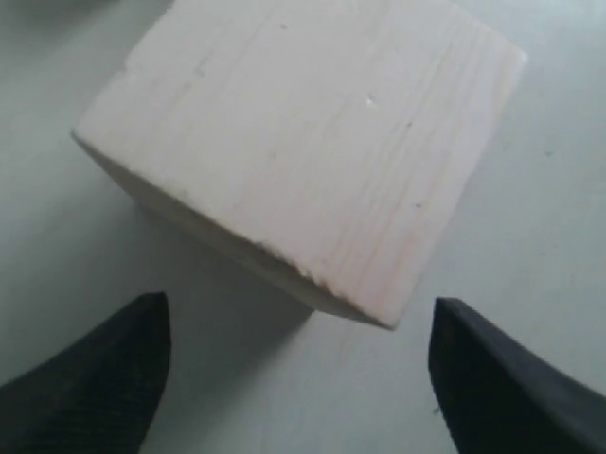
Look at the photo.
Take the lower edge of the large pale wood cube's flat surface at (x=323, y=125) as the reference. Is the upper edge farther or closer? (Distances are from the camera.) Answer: Farther.
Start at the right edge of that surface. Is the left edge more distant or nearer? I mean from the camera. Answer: Nearer.
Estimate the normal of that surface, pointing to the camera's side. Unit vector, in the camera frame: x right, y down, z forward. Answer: [0.18, -0.16, -0.97]
